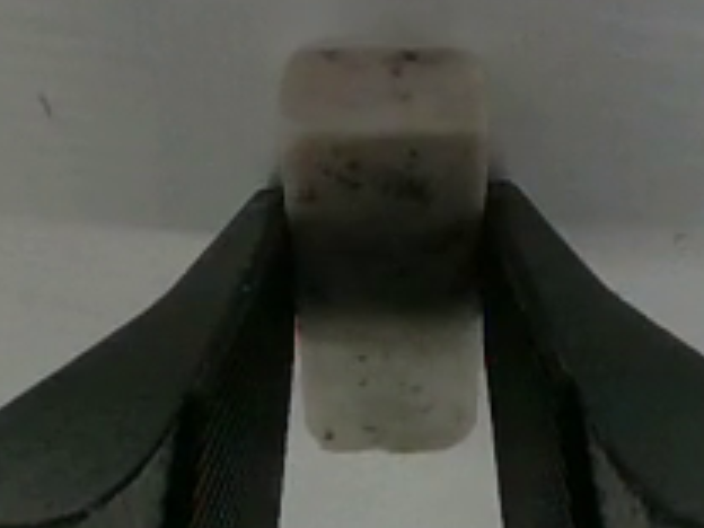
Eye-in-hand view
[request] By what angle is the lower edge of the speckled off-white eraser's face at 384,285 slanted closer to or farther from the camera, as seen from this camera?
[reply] 46° farther
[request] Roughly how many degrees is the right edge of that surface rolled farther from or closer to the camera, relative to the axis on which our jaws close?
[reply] 2° farther
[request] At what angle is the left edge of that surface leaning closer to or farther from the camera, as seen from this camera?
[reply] 2° closer
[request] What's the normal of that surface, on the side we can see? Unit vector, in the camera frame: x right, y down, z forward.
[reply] x=0.00, y=0.71, z=-0.70
